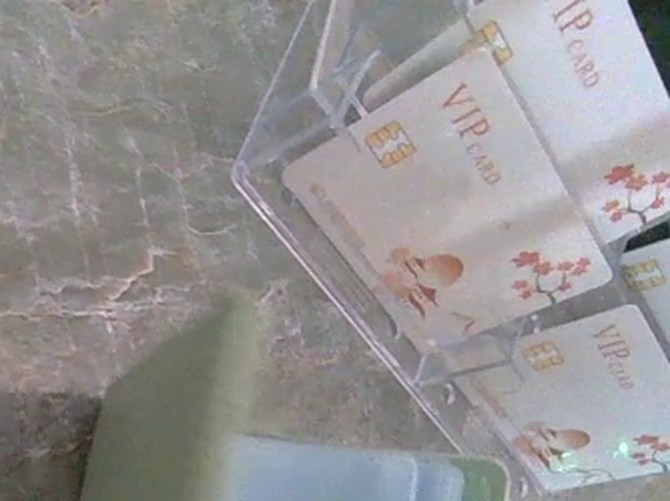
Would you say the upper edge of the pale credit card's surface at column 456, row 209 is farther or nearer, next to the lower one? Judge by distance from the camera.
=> Nearer.
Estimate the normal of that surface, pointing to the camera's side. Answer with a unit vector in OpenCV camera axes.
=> [-0.01, 0.63, -0.78]
